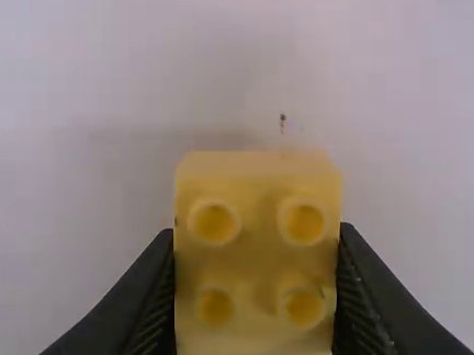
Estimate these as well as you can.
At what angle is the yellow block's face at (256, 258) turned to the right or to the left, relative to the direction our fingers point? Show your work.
Normal (right, down, forward): x=-0.02, y=0.20, z=-0.98
Fingers: x=0.03, y=-0.60, z=0.80
Result: 2° to the right.

